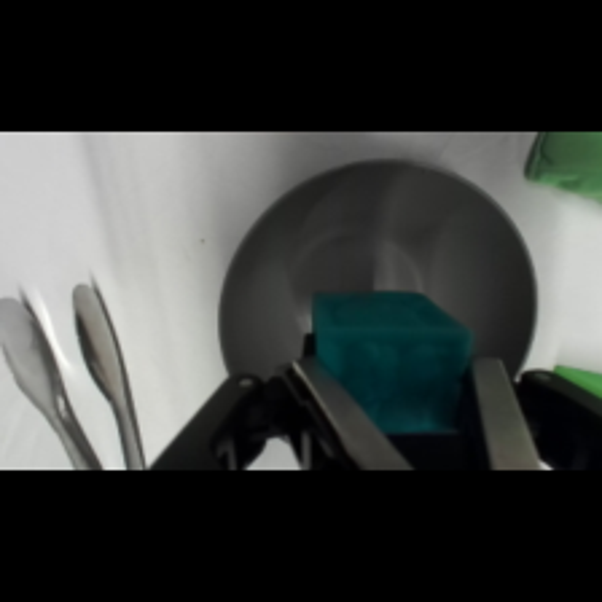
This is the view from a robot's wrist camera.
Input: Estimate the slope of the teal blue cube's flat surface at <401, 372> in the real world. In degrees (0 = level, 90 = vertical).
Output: 4 degrees.
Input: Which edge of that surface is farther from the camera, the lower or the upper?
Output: Lower.
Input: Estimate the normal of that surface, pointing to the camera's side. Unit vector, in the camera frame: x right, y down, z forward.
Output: [-0.05, 0.19, -0.98]
